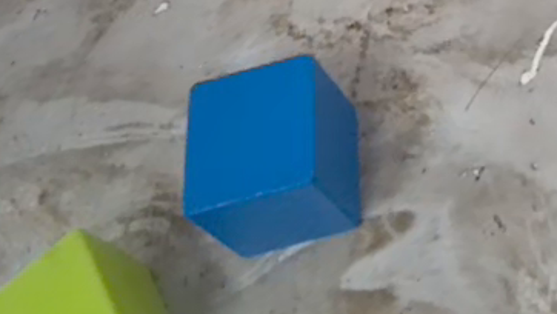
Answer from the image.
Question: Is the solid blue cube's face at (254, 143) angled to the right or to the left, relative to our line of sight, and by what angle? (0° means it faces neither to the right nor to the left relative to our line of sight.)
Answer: 27 degrees left

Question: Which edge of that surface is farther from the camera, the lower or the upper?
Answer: Upper

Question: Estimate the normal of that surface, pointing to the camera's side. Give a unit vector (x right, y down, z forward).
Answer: (-0.40, -0.37, -0.84)

